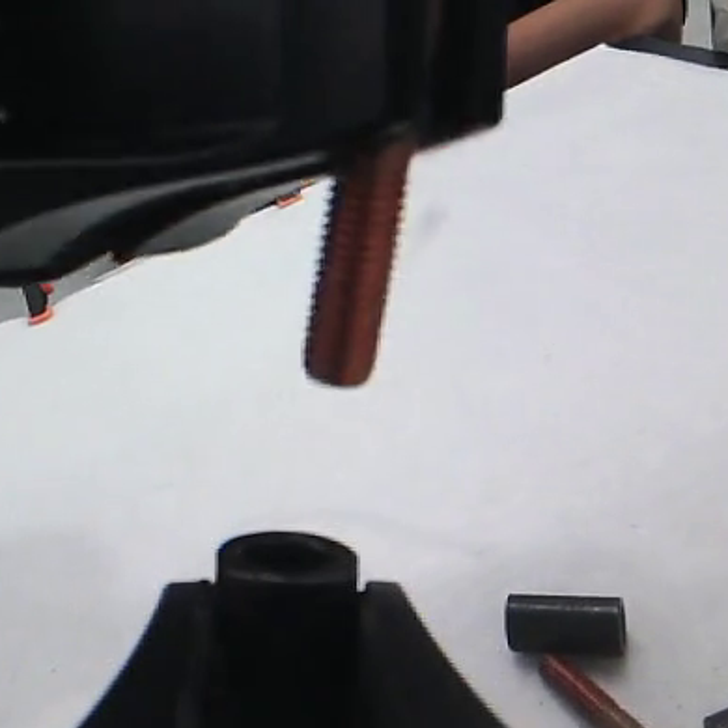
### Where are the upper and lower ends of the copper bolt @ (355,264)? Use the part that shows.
(373,135) and (339,386)

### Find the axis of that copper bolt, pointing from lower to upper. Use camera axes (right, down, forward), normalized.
x=0.13, y=-0.97, z=-0.20

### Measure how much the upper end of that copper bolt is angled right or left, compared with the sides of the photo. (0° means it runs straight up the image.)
right by 8°

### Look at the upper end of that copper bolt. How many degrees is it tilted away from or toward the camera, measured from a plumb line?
away by 19°

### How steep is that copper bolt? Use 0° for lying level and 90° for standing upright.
59°

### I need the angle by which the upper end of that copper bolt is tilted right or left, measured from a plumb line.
right by 26°

